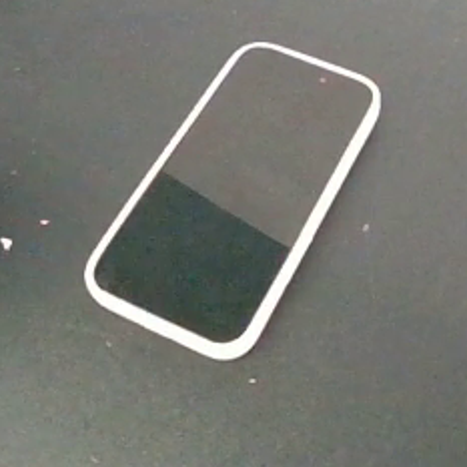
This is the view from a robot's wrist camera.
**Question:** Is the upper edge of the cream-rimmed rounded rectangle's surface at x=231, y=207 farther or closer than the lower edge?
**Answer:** farther

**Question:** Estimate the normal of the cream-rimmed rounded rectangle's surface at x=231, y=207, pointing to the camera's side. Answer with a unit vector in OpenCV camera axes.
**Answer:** [-0.07, -0.49, -0.87]

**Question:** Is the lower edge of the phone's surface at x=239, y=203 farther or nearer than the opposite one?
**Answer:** nearer

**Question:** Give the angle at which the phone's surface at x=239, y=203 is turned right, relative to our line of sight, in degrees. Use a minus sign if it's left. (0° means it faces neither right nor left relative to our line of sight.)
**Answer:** -4

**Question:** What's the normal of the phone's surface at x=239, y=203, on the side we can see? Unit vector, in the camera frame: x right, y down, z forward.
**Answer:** [-0.07, -0.50, -0.87]

